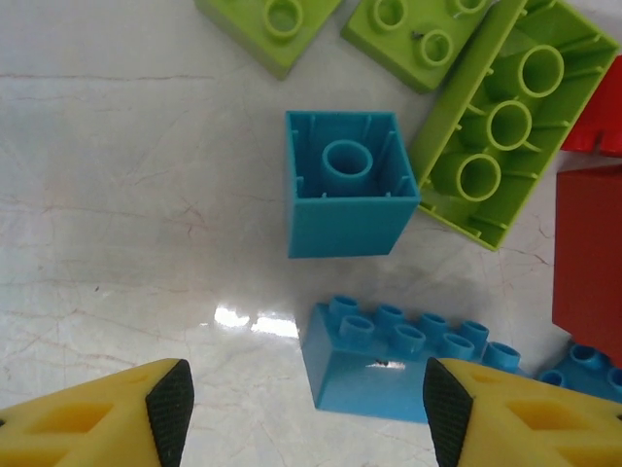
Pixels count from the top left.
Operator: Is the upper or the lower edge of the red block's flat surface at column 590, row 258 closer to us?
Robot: the upper edge
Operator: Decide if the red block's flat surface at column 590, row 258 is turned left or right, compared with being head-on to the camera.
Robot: left
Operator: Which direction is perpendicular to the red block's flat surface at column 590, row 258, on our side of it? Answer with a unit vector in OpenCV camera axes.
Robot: (-0.98, 0.16, -0.14)
